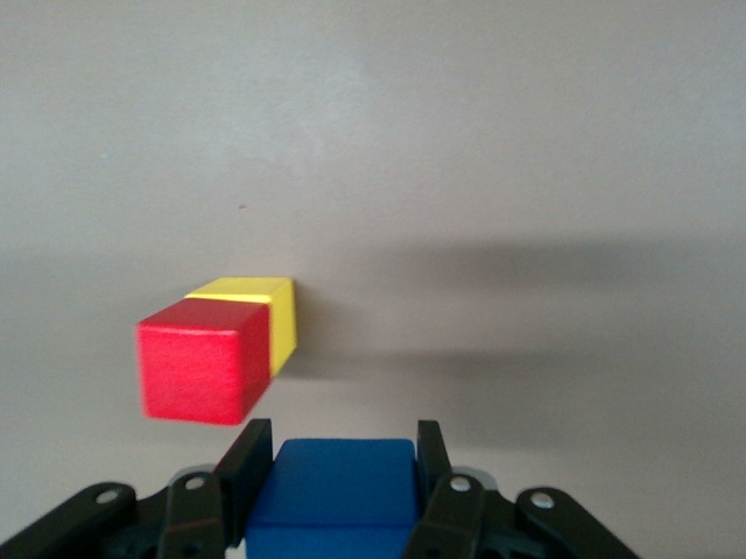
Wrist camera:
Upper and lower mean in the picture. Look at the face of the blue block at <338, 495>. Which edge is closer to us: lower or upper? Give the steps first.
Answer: Normal (right, down, forward): (-0.01, -0.99, -0.10)
Result: The lower edge.
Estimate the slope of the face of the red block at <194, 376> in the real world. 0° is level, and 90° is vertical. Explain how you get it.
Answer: Normal (right, down, forward): (-0.08, 0.22, -0.97)
Up: (-0.10, 0.22, -0.97)
Result: 1 deg.
